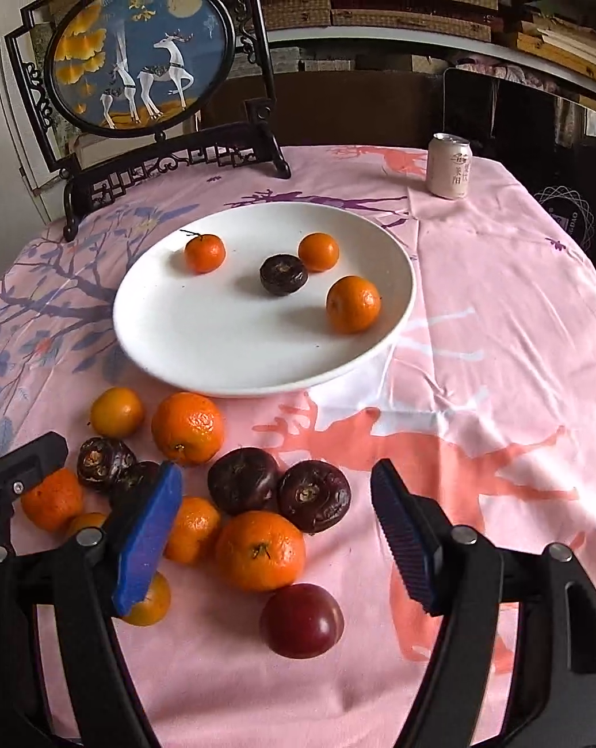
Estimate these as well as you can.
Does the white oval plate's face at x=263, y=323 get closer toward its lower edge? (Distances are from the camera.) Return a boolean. True
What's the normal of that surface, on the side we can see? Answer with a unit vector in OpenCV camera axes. x=-0.06, y=-0.60, z=-0.80
